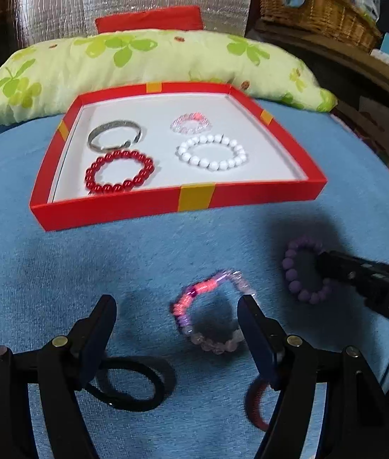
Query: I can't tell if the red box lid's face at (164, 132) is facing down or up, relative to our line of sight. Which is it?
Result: up
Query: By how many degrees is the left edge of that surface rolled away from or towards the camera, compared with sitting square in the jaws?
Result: 1° towards
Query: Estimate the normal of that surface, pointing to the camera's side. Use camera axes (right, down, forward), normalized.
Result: [0.11, -0.57, -0.81]
